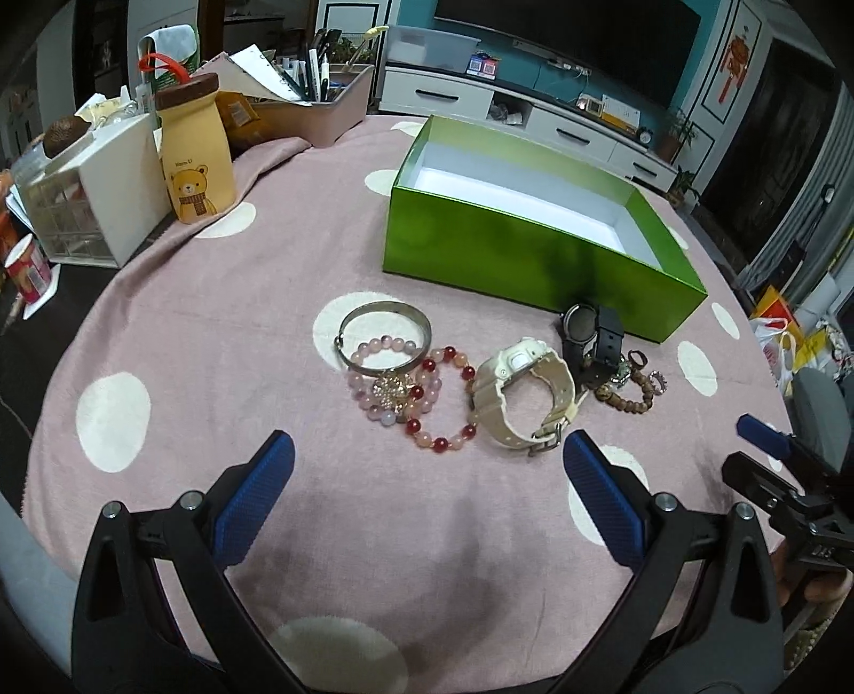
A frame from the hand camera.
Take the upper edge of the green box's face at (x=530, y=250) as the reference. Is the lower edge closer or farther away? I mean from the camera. Farther away
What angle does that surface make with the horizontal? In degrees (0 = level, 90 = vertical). 90°
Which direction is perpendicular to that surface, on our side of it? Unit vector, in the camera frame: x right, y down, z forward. [-0.13, 0.81, -0.58]
